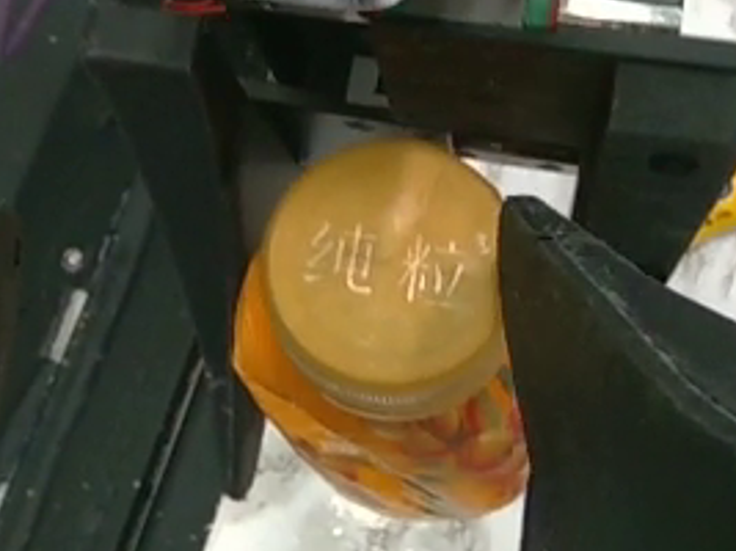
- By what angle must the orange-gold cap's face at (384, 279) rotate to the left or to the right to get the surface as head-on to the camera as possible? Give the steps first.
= Normal (right, down, forward): [-0.08, -0.26, -0.96]
Result: turn it right by 4 deg
